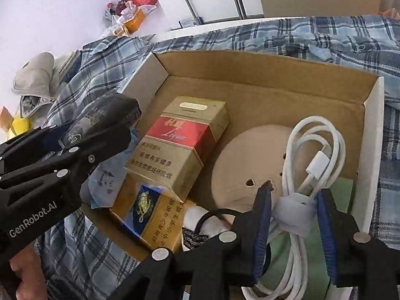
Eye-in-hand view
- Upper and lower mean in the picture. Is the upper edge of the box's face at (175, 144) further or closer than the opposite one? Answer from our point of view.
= Further
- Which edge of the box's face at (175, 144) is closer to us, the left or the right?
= Right
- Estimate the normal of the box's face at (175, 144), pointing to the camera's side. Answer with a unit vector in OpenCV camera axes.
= (-0.32, -0.61, -0.73)
